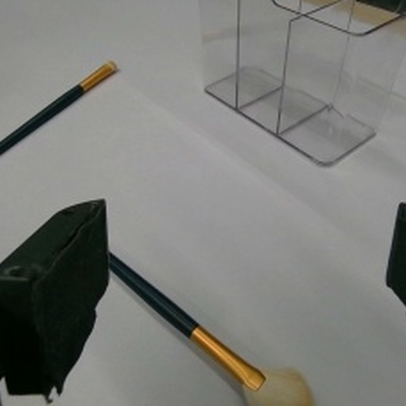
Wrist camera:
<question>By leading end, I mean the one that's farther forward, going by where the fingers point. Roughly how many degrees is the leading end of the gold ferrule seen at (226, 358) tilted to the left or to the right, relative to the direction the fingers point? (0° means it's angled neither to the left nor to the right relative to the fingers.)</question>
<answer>52° left</answer>
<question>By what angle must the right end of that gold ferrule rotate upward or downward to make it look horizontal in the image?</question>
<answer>turn it 39° up</answer>
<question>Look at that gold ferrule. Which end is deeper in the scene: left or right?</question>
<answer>left</answer>
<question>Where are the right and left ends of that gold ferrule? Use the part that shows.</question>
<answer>(261, 386) and (193, 331)</answer>
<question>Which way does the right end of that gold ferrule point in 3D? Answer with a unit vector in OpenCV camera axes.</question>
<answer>[0.75, 0.45, -0.48]</answer>
